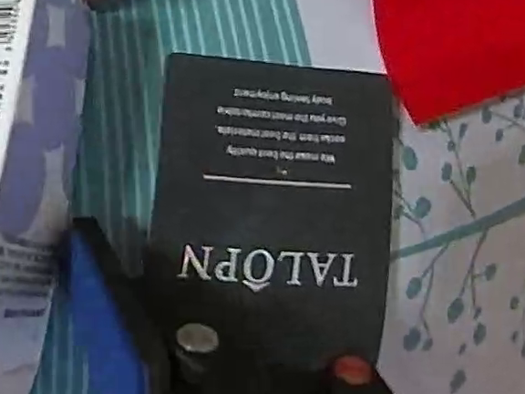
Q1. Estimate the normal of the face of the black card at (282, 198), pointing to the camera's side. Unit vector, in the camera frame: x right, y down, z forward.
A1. (0.25, -0.09, -0.96)

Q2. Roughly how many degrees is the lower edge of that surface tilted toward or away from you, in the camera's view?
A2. 5 deg toward

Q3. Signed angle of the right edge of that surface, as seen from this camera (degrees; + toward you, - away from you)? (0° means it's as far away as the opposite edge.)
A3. -17

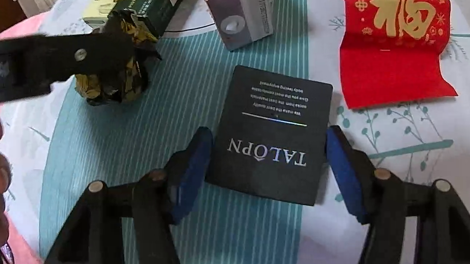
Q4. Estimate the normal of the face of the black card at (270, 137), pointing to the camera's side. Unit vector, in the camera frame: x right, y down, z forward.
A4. (-0.15, -0.17, -0.97)

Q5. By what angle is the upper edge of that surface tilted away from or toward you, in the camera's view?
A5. 8 deg away

